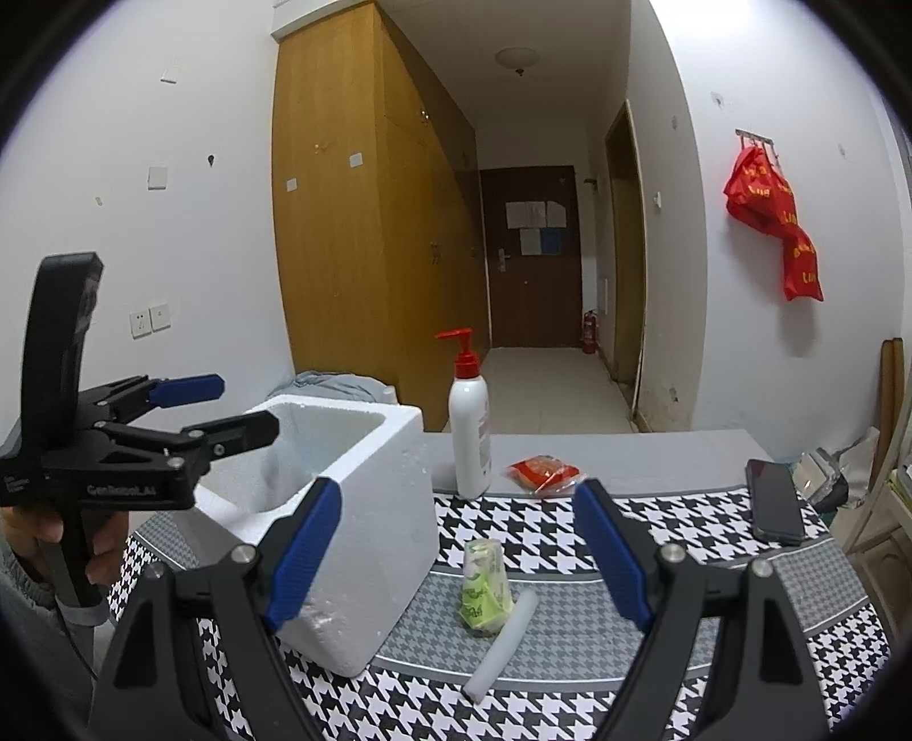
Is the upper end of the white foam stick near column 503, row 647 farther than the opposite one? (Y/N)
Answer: Y
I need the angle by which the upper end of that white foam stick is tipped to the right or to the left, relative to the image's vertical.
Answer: 31 degrees right.
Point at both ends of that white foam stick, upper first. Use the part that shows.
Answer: column 535, row 590 and column 468, row 700
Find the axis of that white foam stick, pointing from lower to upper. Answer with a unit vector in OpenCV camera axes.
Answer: (0.52, -0.32, 0.80)
